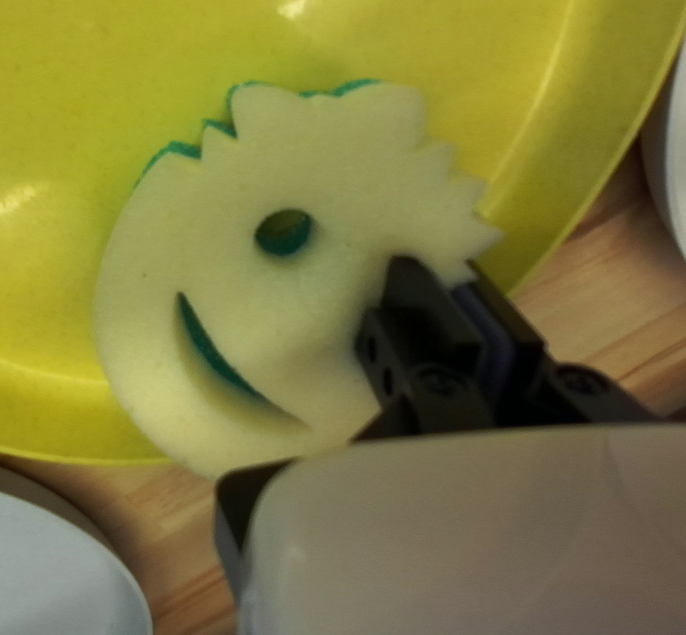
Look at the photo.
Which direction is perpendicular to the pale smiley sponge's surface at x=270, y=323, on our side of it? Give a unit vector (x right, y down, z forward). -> x=0.24, y=0.35, z=-0.91
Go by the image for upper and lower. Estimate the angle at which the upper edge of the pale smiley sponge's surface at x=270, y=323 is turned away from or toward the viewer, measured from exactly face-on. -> 21° toward
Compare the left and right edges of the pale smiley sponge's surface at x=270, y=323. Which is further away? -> right
